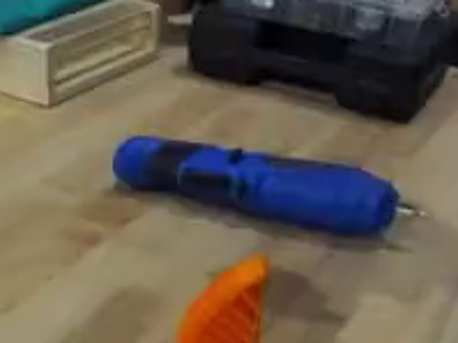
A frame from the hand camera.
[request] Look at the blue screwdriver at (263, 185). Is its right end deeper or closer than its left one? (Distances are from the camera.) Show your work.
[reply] Ends: right (413, 219); left (115, 152)
Axis, left to right (right, down, forward): (0.94, 0.21, -0.26)
Result: closer
